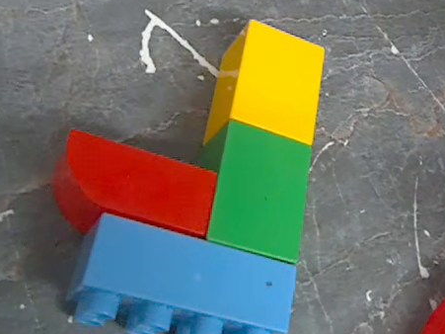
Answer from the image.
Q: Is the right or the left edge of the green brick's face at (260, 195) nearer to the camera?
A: the left edge
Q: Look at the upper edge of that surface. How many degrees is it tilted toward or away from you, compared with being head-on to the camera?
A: away from me by 16 deg
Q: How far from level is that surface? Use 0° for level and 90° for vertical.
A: 0 deg
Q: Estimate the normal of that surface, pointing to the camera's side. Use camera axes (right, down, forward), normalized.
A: (0.34, -0.28, -0.90)
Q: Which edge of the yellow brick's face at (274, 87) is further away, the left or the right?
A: the right edge
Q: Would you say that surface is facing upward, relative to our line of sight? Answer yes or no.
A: yes
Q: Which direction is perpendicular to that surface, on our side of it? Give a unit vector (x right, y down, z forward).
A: (0.32, -0.26, -0.91)
